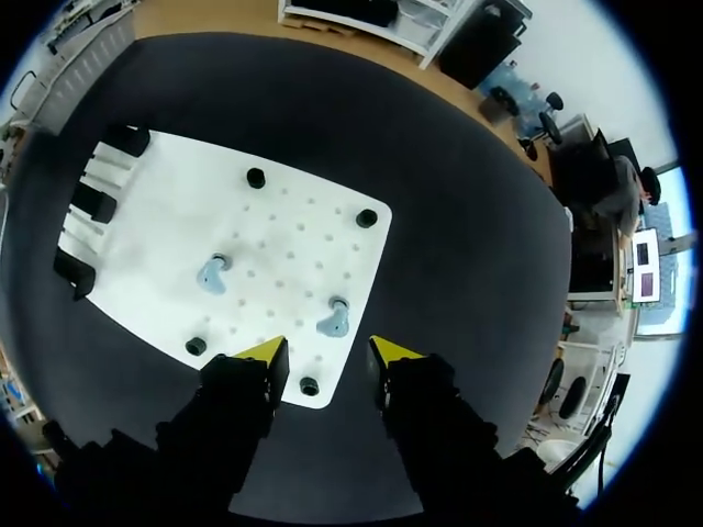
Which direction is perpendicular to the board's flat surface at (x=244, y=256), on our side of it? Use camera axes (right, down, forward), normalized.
(0.27, -0.07, -0.96)
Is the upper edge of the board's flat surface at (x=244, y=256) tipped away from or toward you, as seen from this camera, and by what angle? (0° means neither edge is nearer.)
Away by 6 degrees.
